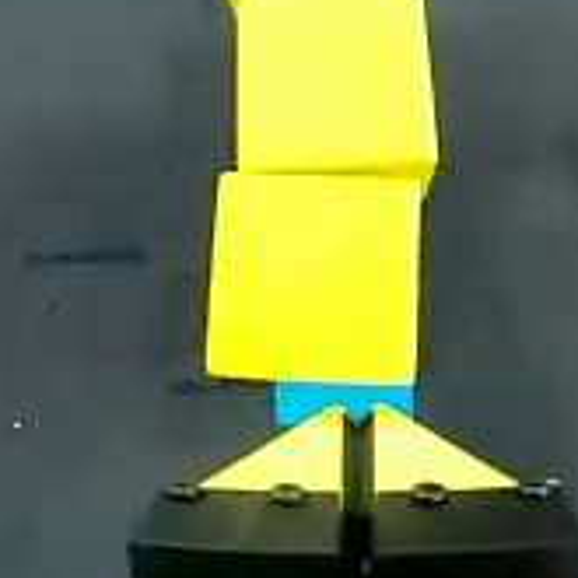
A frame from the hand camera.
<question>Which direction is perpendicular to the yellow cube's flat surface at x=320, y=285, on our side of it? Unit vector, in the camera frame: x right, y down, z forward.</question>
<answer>[-0.09, -0.08, -0.99]</answer>
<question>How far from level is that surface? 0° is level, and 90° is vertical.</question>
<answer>1 degree.</answer>
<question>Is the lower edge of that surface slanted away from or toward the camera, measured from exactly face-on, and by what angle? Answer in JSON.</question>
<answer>{"direction": "toward", "degrees": 5}</answer>
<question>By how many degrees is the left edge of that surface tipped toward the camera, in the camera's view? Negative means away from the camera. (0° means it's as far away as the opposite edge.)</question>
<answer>-3</answer>
